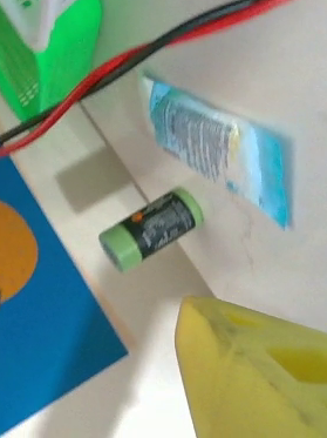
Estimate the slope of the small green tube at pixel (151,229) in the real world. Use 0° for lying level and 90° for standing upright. 88°.
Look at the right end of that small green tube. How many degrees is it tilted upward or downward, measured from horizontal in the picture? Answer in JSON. {"direction": "up", "degrees": 33}
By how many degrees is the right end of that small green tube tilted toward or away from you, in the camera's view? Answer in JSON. {"direction": "away", "degrees": 17}
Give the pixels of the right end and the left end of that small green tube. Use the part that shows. (195,200) and (108,257)
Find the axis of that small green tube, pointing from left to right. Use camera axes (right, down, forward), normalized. x=0.79, y=-0.53, z=0.31
